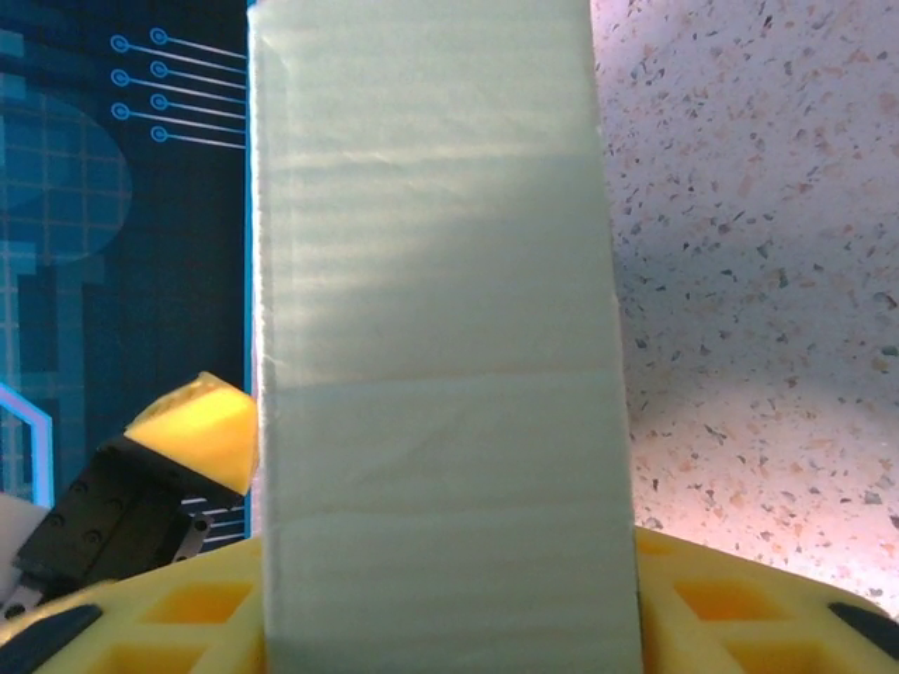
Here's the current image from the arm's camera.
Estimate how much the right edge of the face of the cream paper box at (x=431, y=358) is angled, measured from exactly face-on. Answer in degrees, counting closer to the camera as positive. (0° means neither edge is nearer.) 0
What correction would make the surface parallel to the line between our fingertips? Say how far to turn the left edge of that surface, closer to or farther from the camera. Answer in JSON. {"turn": "farther", "degrees": 3}
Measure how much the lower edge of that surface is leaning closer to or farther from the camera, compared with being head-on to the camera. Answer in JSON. {"direction": "closer", "degrees": 3}
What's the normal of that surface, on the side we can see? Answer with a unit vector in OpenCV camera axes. [0.04, -0.09, -0.99]
